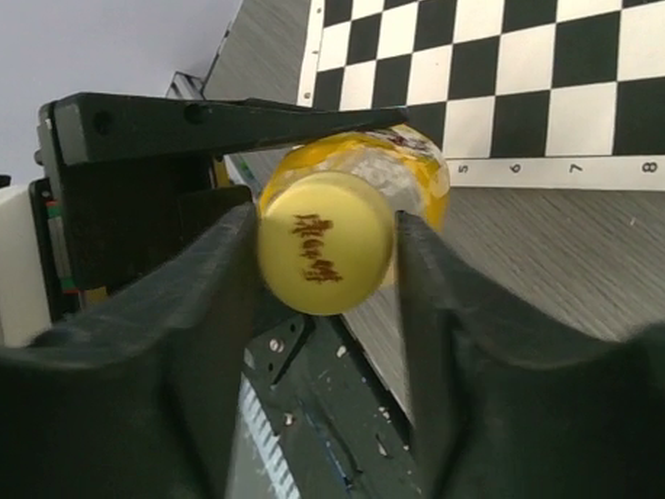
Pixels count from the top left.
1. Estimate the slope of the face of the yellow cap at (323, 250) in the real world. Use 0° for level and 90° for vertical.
53°
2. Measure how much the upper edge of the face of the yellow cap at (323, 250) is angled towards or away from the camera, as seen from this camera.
22° towards
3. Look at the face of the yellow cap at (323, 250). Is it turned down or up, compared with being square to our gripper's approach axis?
up
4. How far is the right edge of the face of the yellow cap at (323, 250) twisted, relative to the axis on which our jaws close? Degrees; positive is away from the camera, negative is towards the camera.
-5
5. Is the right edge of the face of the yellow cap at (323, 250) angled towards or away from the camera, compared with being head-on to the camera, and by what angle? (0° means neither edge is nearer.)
6° towards
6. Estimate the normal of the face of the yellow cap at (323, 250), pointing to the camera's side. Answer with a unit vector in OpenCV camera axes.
[-0.09, 0.38, -0.92]
